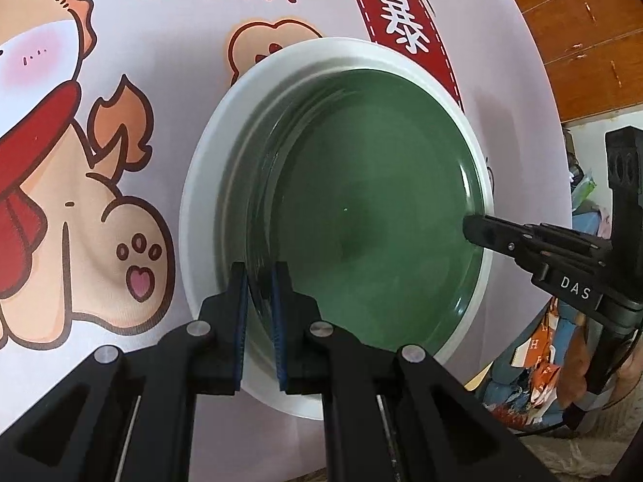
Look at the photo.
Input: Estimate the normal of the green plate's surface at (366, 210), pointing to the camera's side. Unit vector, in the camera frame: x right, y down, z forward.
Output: (0.48, 0.11, -0.87)
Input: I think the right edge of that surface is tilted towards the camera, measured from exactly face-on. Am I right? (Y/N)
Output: N
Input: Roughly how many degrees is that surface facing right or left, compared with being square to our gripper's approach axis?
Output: Right by 15 deg
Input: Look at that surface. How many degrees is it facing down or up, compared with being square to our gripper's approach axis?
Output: Up by 17 deg
